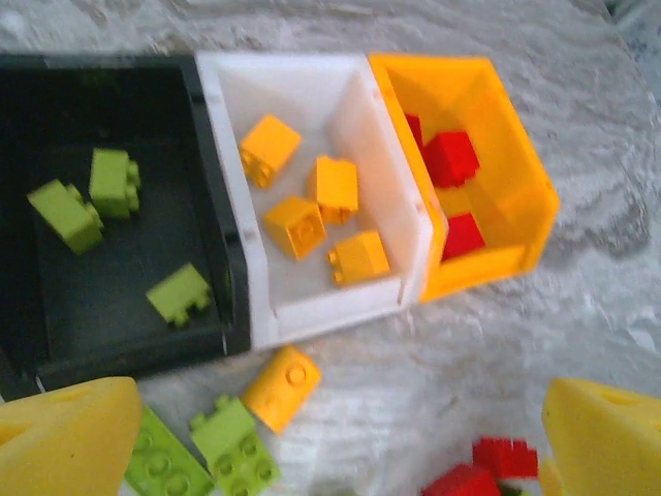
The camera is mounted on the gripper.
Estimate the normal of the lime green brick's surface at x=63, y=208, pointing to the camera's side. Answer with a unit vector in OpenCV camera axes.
[0.32, -0.32, -0.89]
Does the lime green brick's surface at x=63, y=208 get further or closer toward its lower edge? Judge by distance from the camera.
Closer.
